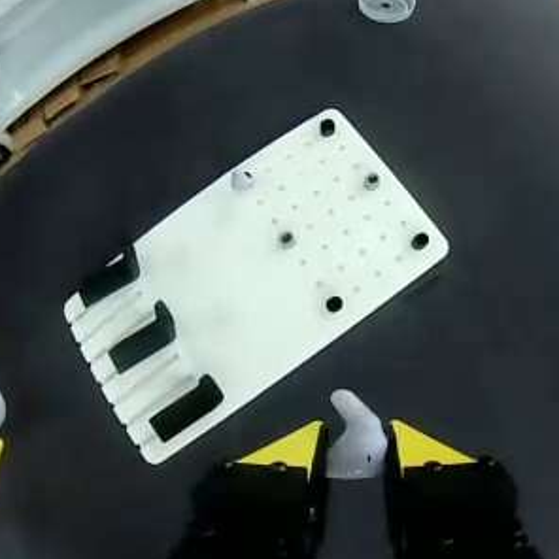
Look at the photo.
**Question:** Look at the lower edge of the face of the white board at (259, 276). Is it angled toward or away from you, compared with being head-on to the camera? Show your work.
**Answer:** Normal (right, down, forward): x=-0.14, y=-0.18, z=-0.97
Result: toward me

